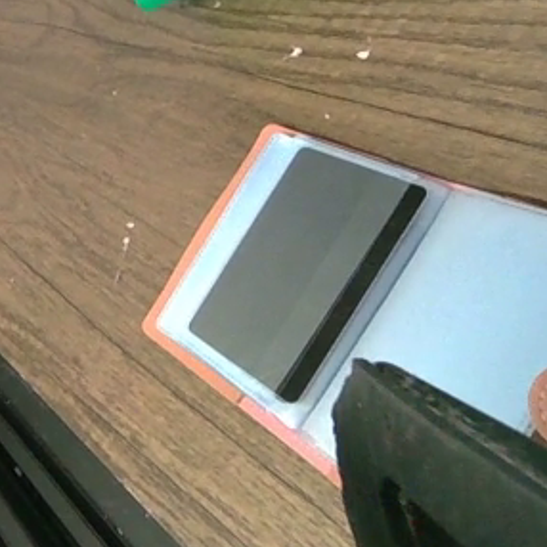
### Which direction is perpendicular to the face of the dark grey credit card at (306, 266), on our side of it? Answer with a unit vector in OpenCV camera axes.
[-0.49, -0.37, -0.79]

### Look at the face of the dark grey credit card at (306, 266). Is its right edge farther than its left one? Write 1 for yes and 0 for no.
0

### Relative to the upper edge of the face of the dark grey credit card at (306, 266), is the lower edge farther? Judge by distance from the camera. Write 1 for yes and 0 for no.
0

